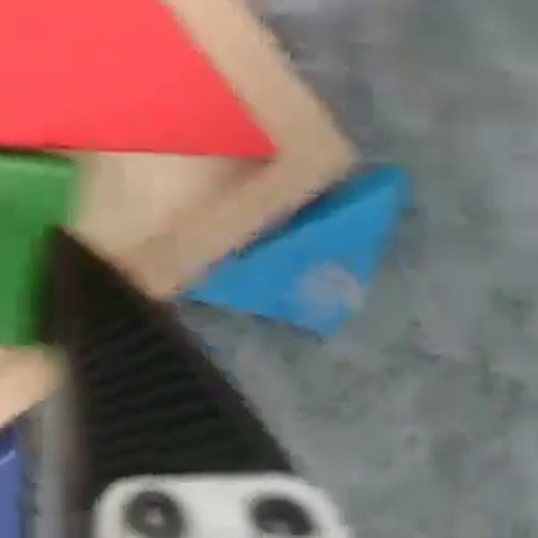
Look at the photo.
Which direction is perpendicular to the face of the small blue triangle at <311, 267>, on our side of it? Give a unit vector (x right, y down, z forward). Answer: (0.35, 0.48, -0.81)
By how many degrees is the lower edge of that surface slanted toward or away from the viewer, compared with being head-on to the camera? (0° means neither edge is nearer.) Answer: away from the viewer by 31 degrees
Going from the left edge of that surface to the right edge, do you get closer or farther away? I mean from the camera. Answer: farther away
